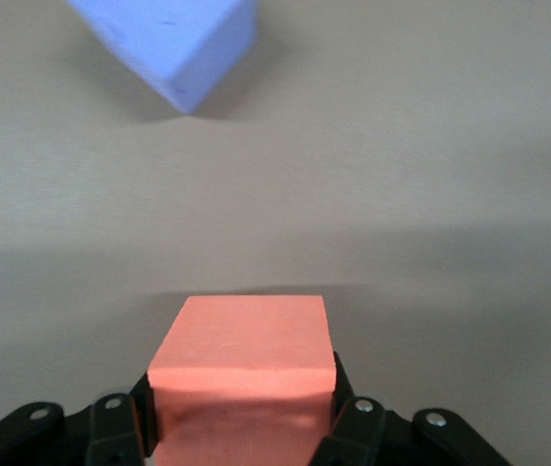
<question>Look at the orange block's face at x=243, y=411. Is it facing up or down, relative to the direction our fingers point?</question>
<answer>Down</answer>
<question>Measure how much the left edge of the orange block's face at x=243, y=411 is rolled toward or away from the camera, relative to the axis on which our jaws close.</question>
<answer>Away from the camera by 3°</answer>
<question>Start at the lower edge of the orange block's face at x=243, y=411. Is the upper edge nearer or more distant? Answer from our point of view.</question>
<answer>Nearer</answer>
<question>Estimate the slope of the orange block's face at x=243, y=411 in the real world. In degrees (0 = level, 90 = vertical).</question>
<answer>12°</answer>
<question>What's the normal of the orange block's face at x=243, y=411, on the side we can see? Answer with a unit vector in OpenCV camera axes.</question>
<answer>[-0.04, 0.22, -0.98]</answer>
